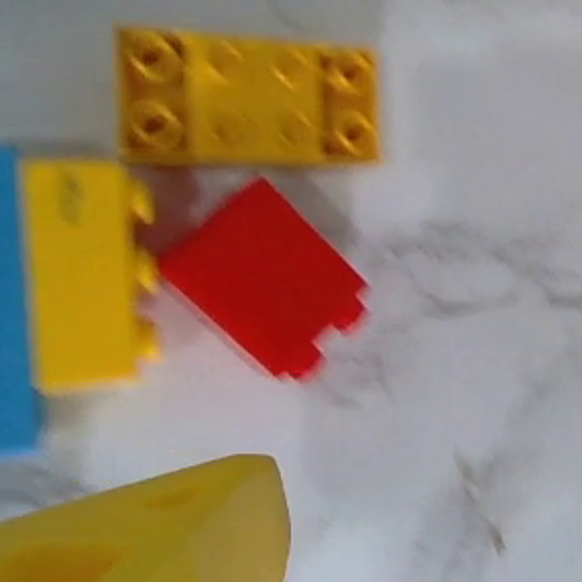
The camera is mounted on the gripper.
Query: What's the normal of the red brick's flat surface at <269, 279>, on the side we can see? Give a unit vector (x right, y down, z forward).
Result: [0.24, -0.01, -0.97]
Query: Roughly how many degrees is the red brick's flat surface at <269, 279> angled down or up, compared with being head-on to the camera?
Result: up by 1 degree
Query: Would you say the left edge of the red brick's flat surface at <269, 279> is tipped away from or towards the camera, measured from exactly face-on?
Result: towards
